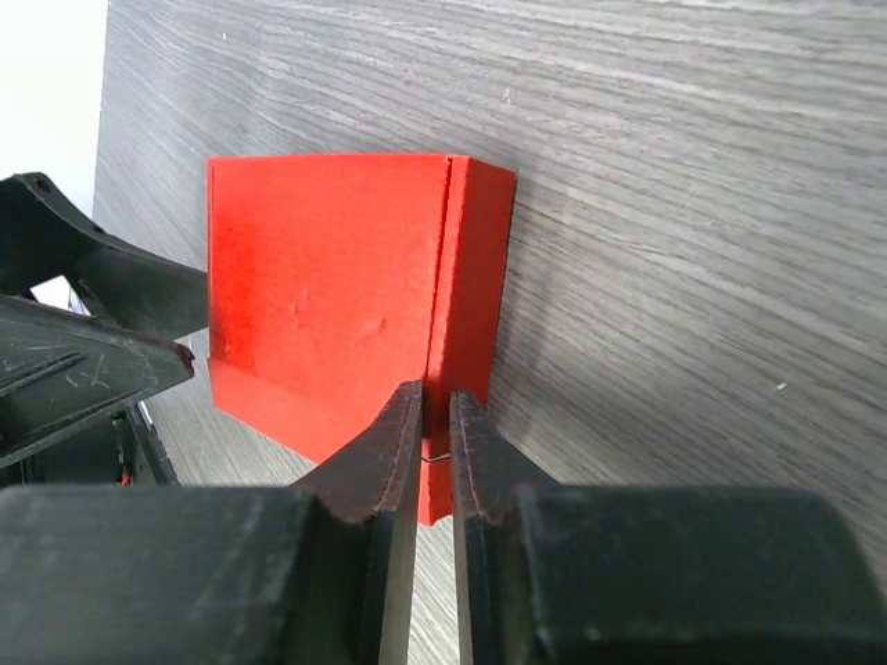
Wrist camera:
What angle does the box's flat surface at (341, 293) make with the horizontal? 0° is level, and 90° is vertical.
7°
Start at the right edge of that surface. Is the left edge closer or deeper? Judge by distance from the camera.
deeper
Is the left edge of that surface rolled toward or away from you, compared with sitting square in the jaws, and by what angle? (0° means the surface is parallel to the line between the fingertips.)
away from me by 40°
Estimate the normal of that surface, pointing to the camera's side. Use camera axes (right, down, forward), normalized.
[-0.65, 0.10, -0.76]
